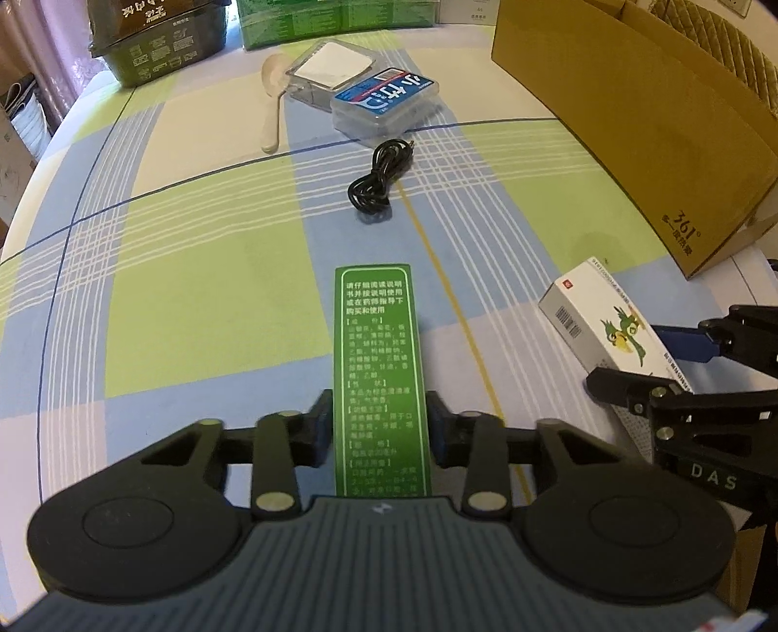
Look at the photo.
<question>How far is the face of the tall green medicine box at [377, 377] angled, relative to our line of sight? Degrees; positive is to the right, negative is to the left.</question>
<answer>0</answer>
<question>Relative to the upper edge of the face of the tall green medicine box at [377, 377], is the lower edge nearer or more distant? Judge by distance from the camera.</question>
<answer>nearer</answer>
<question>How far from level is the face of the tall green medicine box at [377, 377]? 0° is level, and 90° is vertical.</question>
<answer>2 degrees</answer>
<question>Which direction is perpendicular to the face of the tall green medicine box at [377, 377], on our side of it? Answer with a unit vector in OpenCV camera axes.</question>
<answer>[0.03, -0.46, -0.89]</answer>
